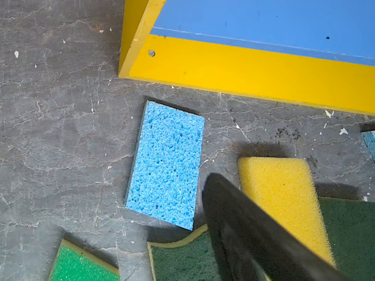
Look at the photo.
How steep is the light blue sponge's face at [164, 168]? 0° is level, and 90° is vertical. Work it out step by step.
Normal (right, down, forward): [0.37, -0.07, -0.93]
Up: [0.36, -0.09, -0.93]
Result: 1 degree
